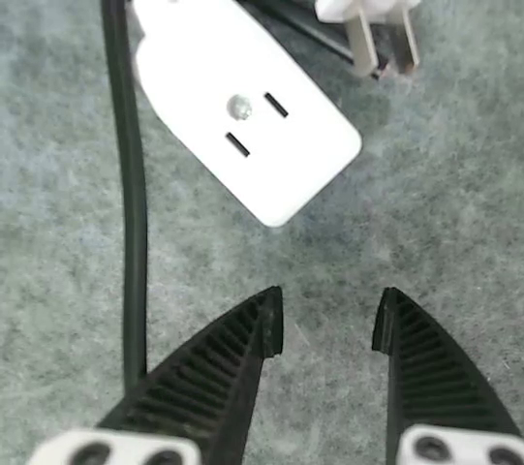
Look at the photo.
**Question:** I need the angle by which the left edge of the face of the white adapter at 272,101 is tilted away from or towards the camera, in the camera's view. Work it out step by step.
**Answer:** Normal (right, down, forward): (-0.09, 0.23, -0.97)
Result: away by 4 degrees

